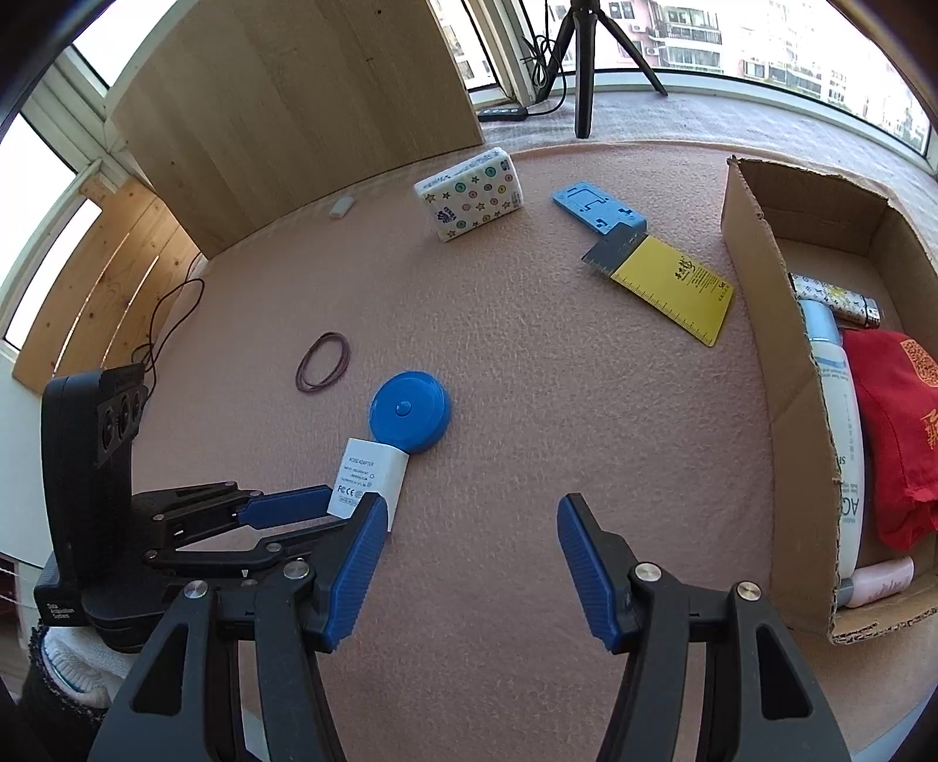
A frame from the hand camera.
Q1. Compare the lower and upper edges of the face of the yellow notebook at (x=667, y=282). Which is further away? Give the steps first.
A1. Normal (right, down, forward): [-0.32, -0.35, -0.88]
Result: upper

